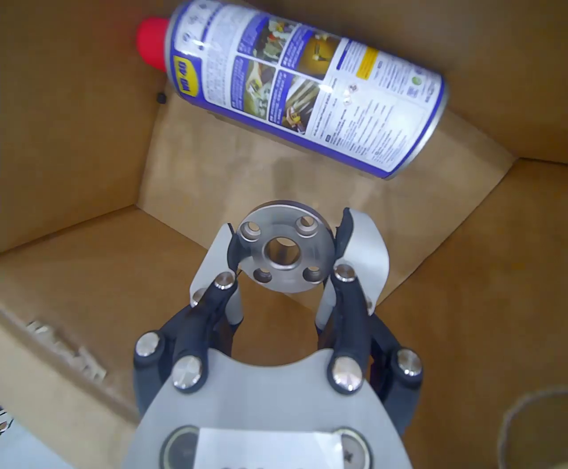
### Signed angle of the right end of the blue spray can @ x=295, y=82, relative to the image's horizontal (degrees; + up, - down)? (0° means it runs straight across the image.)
-19

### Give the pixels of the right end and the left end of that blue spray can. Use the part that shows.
x=431, y=135 and x=137, y=33

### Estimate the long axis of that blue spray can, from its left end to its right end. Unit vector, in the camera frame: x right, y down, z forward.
[0.92, 0.40, -0.04]

